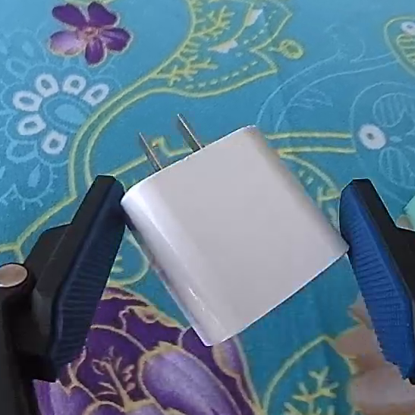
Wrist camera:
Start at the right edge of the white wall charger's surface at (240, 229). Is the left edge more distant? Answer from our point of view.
no
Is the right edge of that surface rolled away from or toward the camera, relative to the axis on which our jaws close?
away
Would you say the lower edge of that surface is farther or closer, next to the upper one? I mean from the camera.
closer
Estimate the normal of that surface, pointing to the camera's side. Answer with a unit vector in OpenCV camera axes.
x=0.13, y=-0.28, z=-0.95
